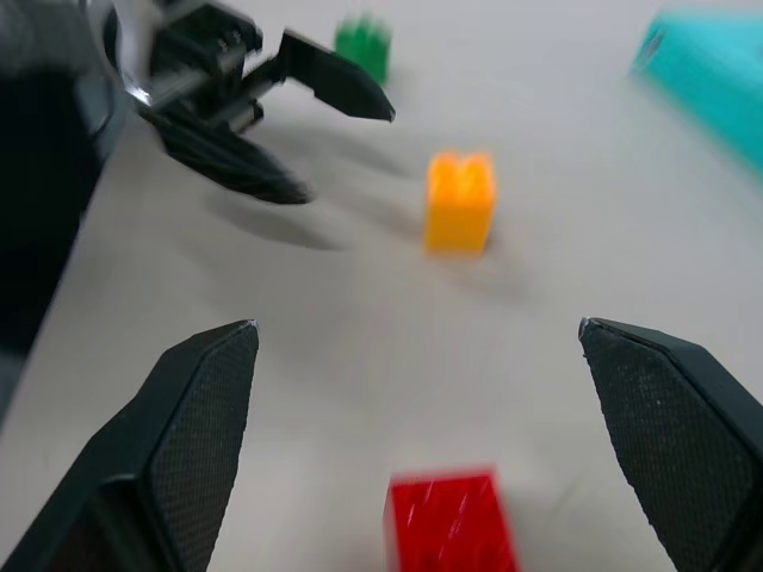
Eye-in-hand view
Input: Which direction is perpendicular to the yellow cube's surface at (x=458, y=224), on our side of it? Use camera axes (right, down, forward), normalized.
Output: x=-0.07, y=0.75, z=-0.65
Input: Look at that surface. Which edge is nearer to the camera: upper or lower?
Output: the upper edge
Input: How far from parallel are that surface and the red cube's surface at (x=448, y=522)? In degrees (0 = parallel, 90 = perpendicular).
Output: 88 degrees
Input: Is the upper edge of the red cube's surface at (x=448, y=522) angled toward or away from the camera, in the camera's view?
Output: away from the camera
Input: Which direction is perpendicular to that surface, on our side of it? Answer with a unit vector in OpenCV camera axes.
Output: x=0.01, y=-0.69, z=-0.73
